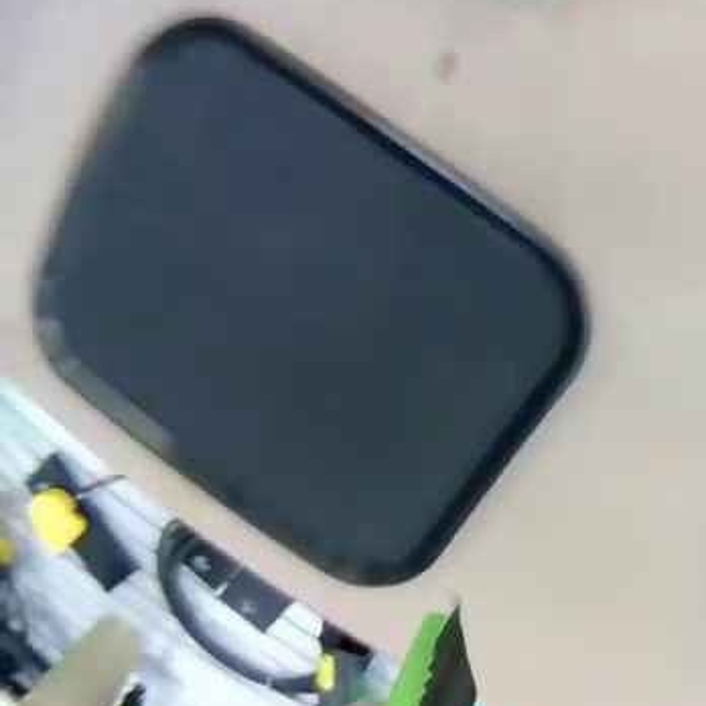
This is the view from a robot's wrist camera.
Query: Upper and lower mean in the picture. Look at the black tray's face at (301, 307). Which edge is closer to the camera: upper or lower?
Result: upper
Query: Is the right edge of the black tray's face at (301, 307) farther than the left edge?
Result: nope
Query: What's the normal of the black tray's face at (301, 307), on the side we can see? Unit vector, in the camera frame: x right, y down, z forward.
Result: [-0.29, 0.27, -0.92]
